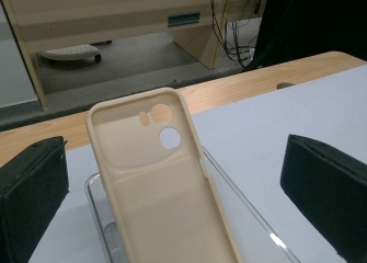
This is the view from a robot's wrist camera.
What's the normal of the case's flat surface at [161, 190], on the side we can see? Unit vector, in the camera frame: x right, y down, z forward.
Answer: (0.33, -0.21, -0.92)
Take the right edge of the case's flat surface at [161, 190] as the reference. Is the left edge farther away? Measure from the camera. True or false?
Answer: False
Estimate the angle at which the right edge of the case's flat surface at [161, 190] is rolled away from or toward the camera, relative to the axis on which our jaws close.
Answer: 11 degrees away
